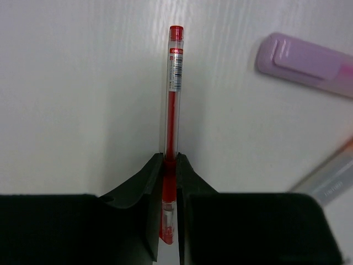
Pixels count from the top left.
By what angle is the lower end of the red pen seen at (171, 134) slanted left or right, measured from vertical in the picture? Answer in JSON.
{"direction": "left", "degrees": 2}
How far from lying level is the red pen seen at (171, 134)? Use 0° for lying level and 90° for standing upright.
5°
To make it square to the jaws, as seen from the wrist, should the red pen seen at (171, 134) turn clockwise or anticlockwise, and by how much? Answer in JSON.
{"turn": "anticlockwise", "degrees": 4}
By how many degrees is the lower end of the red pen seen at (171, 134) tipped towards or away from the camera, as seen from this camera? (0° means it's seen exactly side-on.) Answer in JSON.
{"direction": "away", "degrees": 13}
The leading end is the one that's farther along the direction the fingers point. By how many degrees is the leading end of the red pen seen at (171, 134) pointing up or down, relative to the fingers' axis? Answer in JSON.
{"direction": "up", "degrees": 50}
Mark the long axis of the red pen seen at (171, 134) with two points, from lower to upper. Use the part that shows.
(167, 244) and (176, 25)
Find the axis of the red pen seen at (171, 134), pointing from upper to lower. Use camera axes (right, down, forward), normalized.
(-0.04, 0.98, 0.17)
